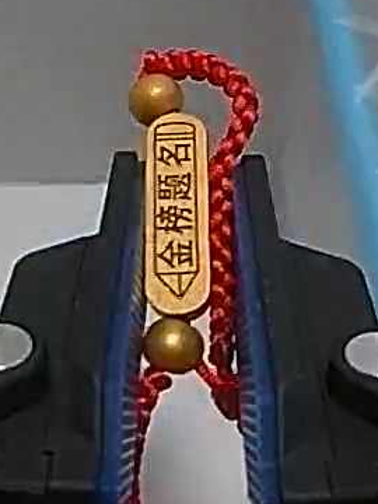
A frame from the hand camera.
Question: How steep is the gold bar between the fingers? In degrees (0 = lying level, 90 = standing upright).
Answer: 3 deg.

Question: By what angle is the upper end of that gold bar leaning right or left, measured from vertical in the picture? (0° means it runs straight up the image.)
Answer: 1 deg right.

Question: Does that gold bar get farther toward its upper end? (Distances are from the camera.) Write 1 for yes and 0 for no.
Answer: 1

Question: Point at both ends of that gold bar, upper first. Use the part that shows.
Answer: (179, 111) and (175, 317)

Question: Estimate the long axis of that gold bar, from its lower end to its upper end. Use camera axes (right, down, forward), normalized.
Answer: x=0.01, y=-0.82, z=0.58

